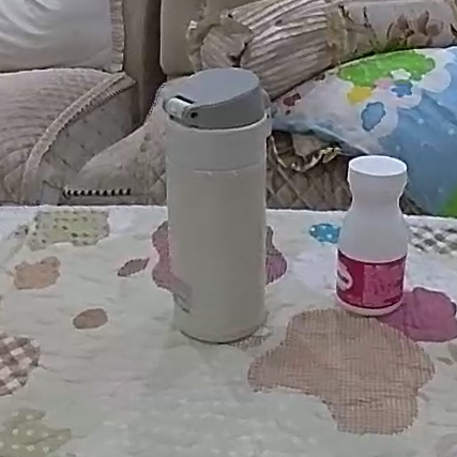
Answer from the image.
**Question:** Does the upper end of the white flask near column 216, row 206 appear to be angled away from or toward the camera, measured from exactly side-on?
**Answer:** toward

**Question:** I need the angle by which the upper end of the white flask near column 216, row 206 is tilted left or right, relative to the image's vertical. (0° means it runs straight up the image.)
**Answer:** left by 1°

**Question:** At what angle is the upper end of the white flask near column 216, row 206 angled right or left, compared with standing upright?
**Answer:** 0°

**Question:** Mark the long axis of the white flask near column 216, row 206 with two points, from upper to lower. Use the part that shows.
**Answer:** column 215, row 69 and column 222, row 343

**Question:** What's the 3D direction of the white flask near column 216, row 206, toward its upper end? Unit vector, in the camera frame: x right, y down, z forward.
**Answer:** x=-0.02, y=-0.88, z=-0.48

